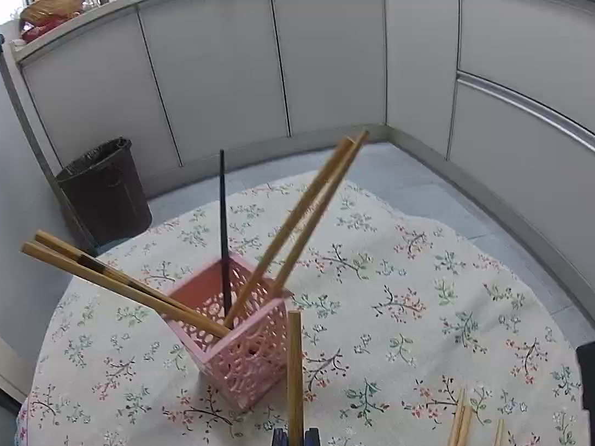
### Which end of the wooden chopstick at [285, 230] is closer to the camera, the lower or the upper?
Upper.

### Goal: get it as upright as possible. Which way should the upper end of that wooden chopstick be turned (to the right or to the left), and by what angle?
Turn it 37° left.

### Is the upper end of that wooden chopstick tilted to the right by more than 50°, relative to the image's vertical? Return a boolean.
False

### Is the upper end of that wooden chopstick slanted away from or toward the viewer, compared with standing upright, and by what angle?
1° away.

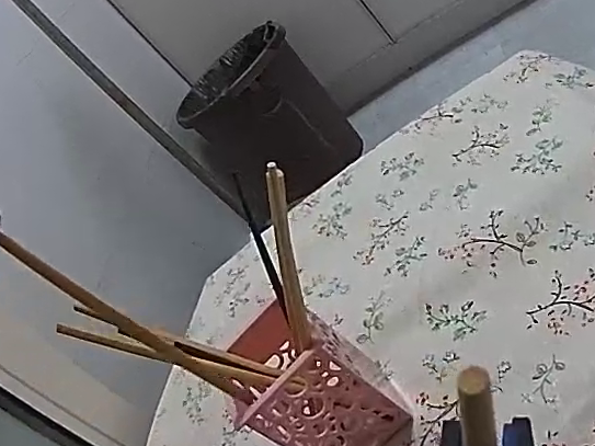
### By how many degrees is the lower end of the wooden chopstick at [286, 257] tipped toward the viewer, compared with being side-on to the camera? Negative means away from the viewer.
-42

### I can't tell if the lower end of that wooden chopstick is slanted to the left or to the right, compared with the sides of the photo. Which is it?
Right.

